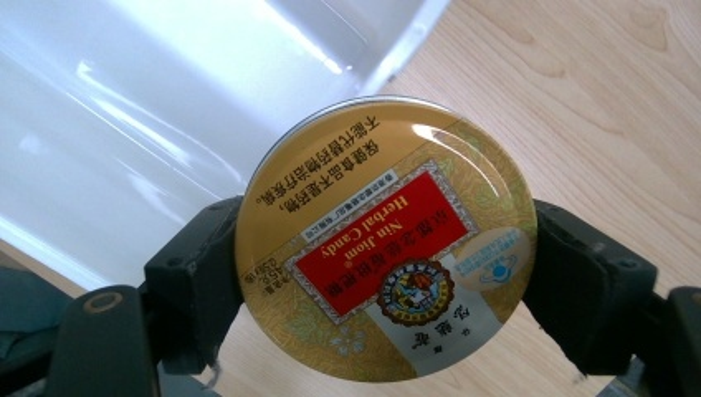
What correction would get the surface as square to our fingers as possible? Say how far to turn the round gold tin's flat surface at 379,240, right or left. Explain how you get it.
Normal (right, down, forward): x=0.04, y=0.23, z=-0.97
Fingers: x=-0.01, y=-0.31, z=0.95
Result: turn it 2° left

